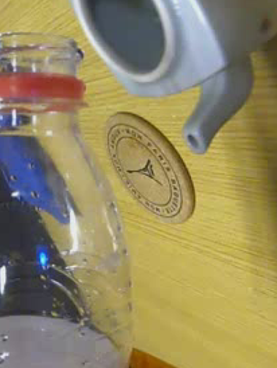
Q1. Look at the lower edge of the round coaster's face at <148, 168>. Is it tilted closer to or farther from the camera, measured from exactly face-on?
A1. Farther.

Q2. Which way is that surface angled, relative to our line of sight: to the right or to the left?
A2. Left.

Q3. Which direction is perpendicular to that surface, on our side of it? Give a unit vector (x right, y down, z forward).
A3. x=-0.75, y=0.54, z=-0.39

